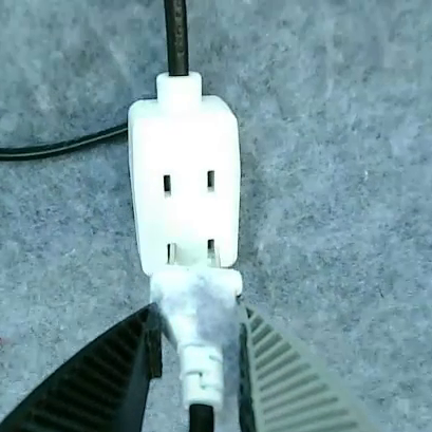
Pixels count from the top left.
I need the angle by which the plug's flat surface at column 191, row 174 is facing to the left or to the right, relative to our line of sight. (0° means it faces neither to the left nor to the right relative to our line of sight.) Right by 1°
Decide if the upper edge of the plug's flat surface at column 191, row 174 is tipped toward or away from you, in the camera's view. Toward
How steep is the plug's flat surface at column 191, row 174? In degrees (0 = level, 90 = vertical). 7°
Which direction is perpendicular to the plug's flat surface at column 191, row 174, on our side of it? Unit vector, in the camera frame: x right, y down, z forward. [0.07, 0.35, -0.94]
